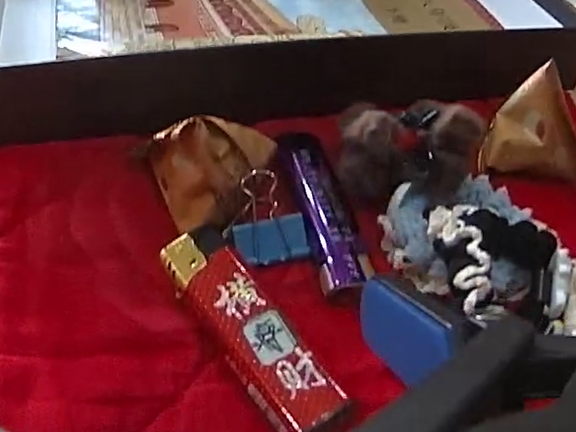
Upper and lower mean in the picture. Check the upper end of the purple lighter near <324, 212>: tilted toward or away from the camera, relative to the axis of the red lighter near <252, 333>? away from the camera
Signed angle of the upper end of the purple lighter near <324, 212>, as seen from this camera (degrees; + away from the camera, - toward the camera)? 41
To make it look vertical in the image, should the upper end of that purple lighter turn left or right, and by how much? turn it right by 21°
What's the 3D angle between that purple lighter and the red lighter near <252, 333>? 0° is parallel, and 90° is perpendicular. 21°
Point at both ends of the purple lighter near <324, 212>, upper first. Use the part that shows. <293, 131> and <354, 293>
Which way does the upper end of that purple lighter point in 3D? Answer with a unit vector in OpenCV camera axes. (-0.23, -0.72, 0.65)
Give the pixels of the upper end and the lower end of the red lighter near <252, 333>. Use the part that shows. <183, 233> and <323, 431>
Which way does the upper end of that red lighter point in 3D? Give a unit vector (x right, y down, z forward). (-0.56, -0.66, 0.50)
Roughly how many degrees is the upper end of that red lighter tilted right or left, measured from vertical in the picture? left by 35°
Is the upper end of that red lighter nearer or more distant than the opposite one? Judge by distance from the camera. more distant
